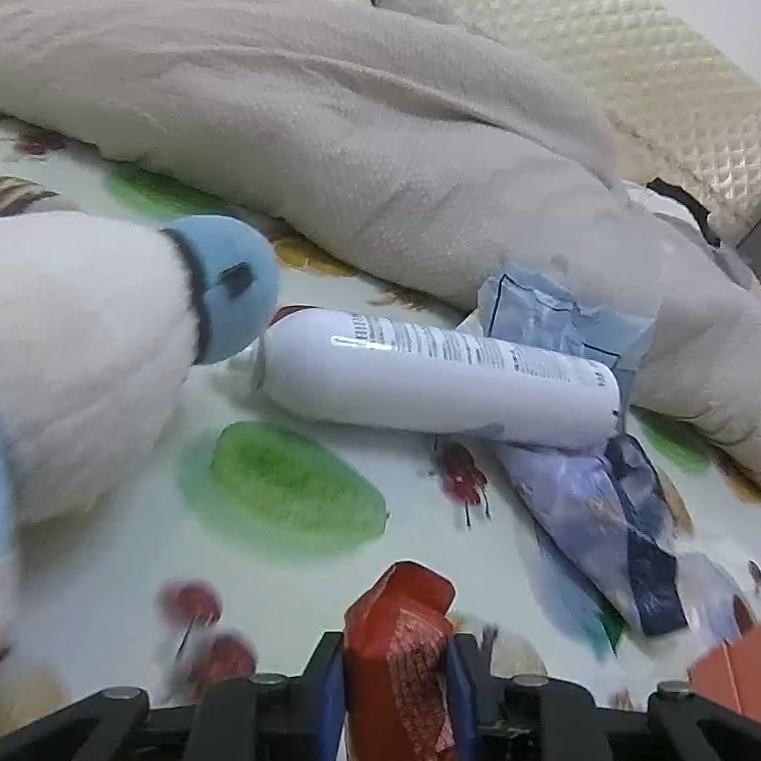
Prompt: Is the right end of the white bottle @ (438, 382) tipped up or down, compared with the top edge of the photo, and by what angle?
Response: Down by 9 deg.

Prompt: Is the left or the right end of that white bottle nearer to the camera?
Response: Left.

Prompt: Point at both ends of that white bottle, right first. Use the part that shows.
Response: (620, 416) and (254, 355)

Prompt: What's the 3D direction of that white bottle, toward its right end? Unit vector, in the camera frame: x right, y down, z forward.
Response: x=0.92, y=0.14, z=0.38

